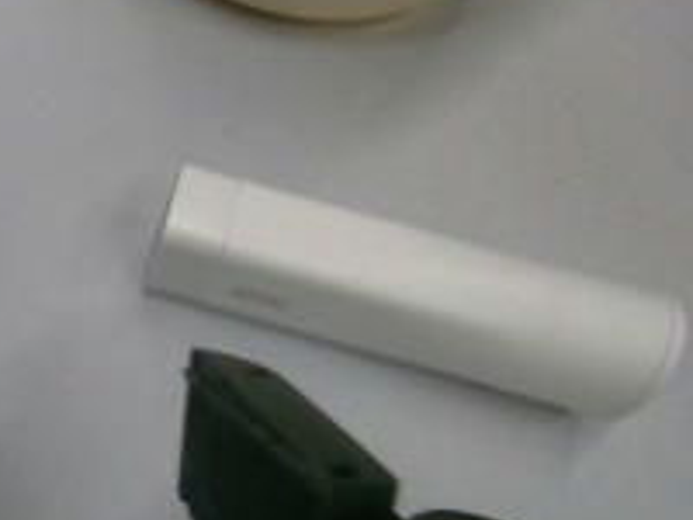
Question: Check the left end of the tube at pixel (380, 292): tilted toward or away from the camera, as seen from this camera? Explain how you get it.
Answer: Ends: left (158, 228); right (671, 375)
Axis, right to left (right, down, forward): x=-0.91, y=-0.31, z=-0.29
Result: Toward.

